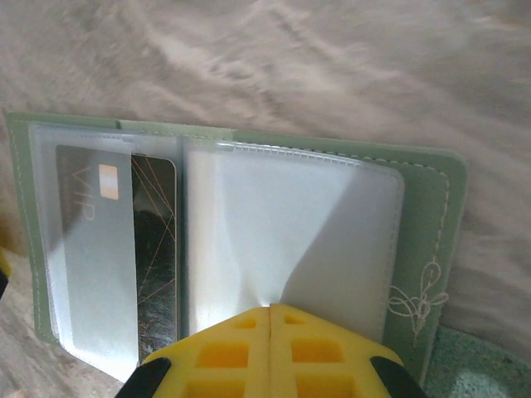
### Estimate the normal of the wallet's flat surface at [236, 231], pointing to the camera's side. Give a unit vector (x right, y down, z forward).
(-0.40, 0.17, -0.90)

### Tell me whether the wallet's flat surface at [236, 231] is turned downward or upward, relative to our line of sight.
down

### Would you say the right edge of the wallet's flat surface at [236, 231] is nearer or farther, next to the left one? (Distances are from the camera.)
nearer

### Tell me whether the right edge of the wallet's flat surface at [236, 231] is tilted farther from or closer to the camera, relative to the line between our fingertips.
closer

